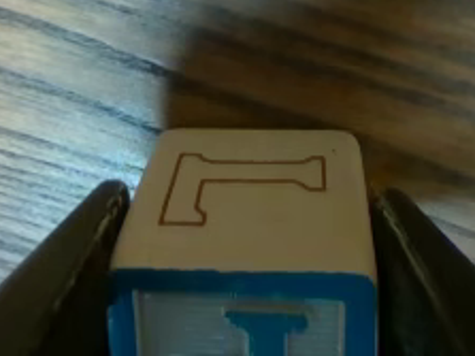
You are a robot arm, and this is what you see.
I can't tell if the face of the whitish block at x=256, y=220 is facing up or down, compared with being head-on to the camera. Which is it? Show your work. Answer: Normal (right, down, forward): x=-0.01, y=-0.83, z=-0.56
Result: Up
